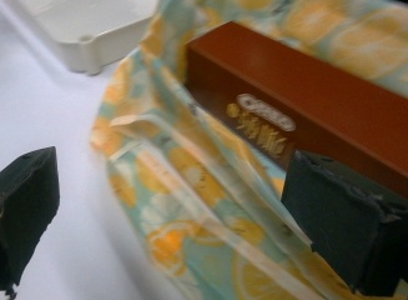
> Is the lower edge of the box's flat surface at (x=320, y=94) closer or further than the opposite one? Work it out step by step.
Normal (right, down, forward): x=0.05, y=-0.62, z=-0.78
Result: closer
